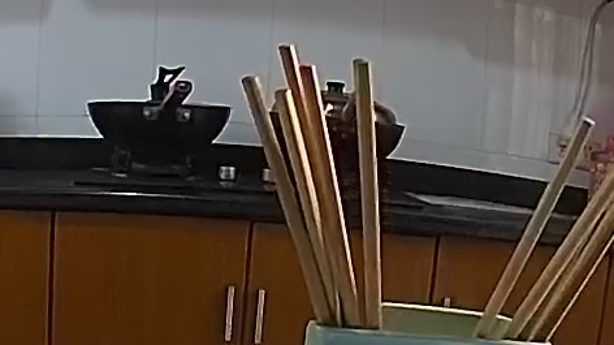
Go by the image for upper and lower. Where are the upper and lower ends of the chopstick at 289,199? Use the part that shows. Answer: 248,74 and 327,324
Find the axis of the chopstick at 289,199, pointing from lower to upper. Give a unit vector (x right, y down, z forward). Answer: (-0.27, -0.91, -0.32)
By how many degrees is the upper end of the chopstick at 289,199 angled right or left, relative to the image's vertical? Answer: Left by 18°.
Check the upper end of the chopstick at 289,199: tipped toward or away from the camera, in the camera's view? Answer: Toward.
